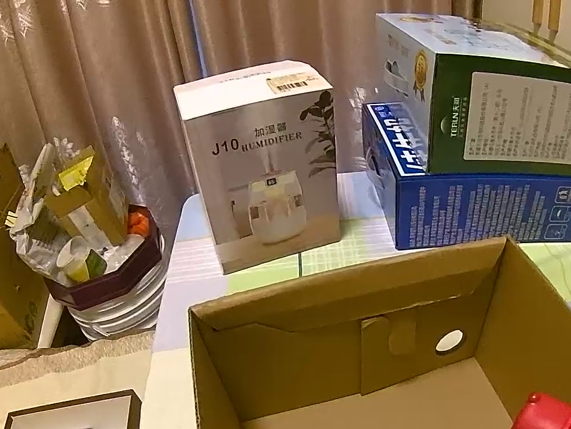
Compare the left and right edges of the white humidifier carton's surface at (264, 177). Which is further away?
Right

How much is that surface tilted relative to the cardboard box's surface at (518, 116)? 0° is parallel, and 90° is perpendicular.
15 deg

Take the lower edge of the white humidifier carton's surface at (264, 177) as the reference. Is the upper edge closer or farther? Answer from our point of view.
Closer

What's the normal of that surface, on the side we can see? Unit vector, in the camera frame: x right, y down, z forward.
[0.28, 0.50, -0.82]

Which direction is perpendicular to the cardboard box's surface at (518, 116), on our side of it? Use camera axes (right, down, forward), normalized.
[0.02, 0.55, -0.84]

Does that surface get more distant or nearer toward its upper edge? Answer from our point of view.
Nearer

